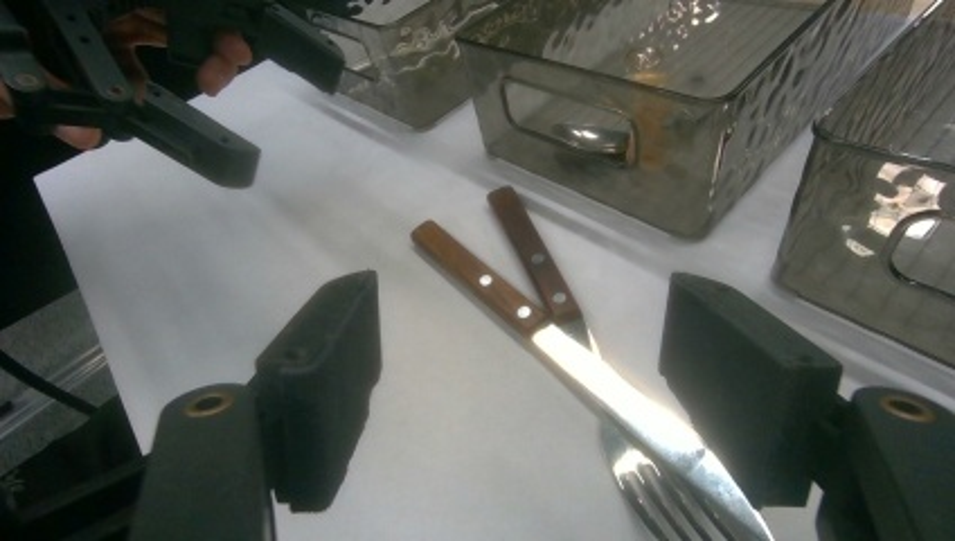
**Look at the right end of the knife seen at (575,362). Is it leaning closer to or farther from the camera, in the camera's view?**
Closer to the camera.

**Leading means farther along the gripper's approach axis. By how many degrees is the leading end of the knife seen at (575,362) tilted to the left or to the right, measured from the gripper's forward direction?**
40 degrees to the left.

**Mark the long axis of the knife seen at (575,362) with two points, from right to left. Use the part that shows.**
(774,534) and (418,225)

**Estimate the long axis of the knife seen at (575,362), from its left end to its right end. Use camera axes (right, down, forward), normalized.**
x=0.61, y=0.52, z=-0.59

